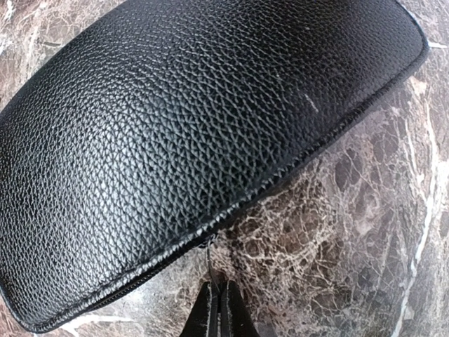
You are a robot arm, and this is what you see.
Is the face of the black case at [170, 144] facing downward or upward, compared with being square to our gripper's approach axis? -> up
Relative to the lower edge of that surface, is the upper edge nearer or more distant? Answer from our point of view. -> more distant
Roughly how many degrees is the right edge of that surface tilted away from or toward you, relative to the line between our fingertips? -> 1° toward
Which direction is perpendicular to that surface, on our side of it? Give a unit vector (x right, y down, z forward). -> (0.00, -0.15, -0.99)
